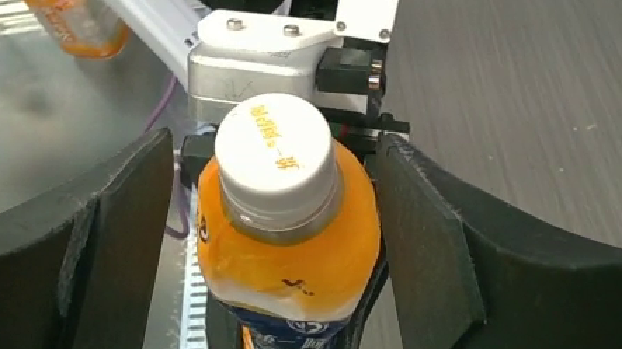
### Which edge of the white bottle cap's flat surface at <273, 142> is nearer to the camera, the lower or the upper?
The lower edge

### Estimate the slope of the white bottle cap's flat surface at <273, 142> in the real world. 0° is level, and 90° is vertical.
6°

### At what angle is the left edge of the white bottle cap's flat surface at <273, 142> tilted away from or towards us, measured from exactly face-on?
5° away from us

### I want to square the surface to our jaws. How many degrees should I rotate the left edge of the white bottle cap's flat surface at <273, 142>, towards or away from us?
Turn it 4° towards us

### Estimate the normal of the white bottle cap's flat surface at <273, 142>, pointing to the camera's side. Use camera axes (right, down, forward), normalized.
x=-0.02, y=-0.44, z=-0.90

